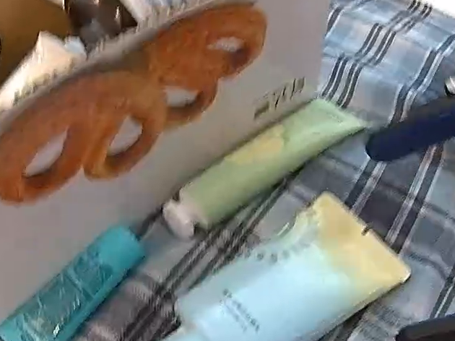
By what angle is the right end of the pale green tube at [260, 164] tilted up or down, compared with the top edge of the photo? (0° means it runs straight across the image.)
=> 34 degrees up
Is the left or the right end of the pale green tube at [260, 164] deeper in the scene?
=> right
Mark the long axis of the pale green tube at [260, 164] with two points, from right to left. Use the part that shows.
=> [351, 103] and [169, 227]
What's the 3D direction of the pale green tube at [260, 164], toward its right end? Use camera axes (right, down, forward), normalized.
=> [0.74, -0.51, 0.43]
